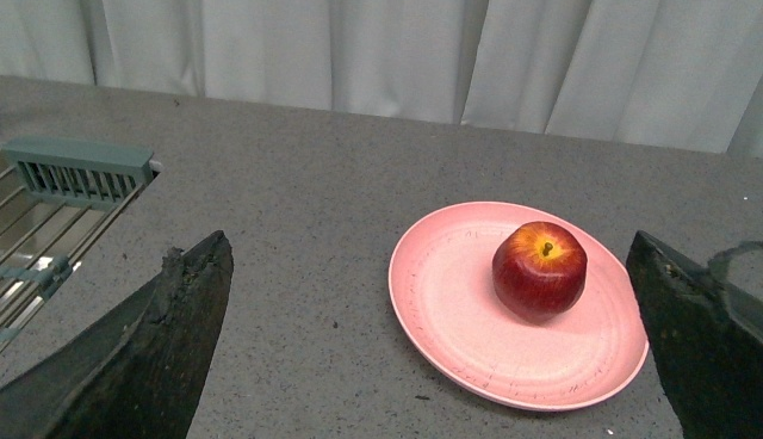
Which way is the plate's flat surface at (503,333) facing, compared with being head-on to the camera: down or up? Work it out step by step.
Normal (right, down, forward): [0.04, -0.73, -0.68]
Result: up
